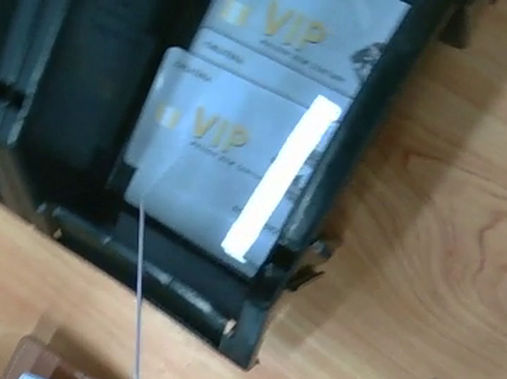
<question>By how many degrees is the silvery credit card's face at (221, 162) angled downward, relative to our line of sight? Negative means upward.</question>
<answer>-3</answer>
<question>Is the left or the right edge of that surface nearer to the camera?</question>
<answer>the right edge</answer>
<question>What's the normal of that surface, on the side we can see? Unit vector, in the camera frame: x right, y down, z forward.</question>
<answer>(-0.28, -0.01, -0.96)</answer>
